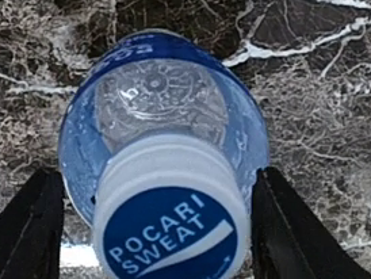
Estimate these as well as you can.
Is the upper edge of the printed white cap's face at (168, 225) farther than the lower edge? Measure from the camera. no
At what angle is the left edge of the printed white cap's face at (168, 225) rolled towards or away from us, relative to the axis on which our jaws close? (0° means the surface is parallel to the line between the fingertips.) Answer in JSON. {"direction": "towards", "degrees": 2}
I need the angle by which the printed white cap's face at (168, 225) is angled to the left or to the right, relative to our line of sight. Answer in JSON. {"direction": "right", "degrees": 3}
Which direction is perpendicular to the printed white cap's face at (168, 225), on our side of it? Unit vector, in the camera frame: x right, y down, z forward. x=0.09, y=0.26, z=-0.96
